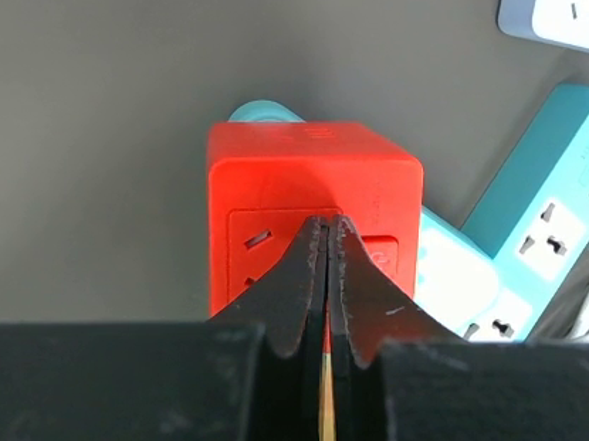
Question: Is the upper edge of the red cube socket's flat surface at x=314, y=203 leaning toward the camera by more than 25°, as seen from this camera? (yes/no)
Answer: no

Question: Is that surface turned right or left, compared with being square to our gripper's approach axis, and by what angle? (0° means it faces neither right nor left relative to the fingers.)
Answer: 16° right

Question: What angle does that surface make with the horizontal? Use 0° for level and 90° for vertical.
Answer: 11°

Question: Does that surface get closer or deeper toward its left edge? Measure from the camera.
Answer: closer

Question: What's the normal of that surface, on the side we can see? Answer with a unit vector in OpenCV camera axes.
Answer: x=0.15, y=0.28, z=-0.95

